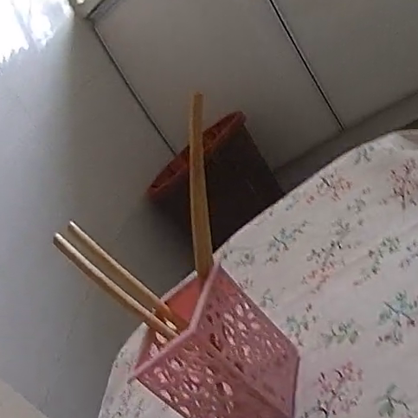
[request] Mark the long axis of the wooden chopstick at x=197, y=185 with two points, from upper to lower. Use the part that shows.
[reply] x=196, y=91 and x=207, y=279
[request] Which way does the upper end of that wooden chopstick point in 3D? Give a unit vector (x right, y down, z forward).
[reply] [-0.13, -0.99, 0.09]
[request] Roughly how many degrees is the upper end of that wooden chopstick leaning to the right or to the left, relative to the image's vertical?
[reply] 3 degrees left
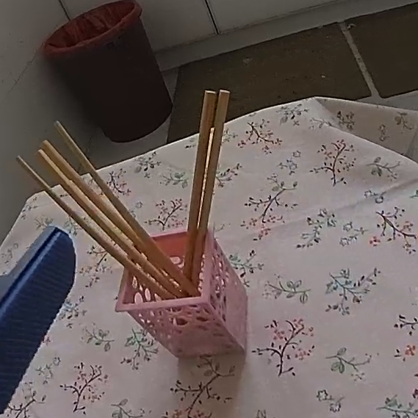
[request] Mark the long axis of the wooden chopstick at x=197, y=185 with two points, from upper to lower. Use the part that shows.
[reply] x=210, y=90 and x=186, y=279
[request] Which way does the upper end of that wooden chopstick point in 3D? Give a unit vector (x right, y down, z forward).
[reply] [0.12, -0.94, -0.32]
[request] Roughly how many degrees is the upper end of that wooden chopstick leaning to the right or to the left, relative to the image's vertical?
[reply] 7 degrees right
